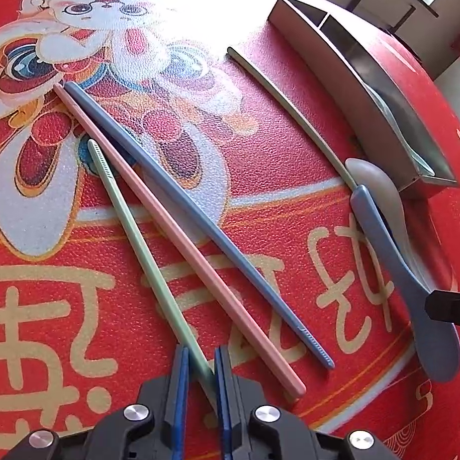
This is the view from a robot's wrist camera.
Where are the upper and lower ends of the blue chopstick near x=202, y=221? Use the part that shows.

x=65, y=84 and x=332, y=367

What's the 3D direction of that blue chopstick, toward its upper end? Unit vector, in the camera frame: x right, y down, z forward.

(-0.68, -0.73, 0.08)

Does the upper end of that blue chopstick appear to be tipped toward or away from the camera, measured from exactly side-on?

away

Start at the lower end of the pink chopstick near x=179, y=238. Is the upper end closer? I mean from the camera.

no

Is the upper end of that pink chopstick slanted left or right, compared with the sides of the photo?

left

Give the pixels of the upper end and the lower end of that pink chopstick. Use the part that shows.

x=55, y=84 and x=301, y=395

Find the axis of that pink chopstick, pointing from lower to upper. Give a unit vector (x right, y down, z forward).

(-0.63, -0.77, 0.13)

